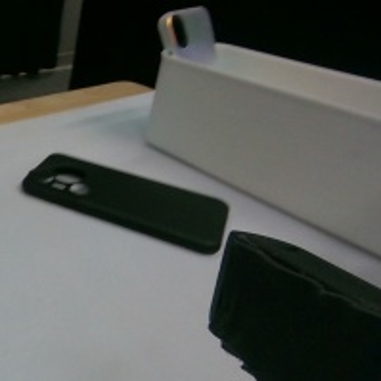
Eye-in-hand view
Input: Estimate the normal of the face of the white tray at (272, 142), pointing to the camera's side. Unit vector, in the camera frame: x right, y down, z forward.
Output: [-0.56, 0.29, -0.77]
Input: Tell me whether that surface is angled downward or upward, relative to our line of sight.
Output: Down
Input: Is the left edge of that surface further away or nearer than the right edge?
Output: Further away
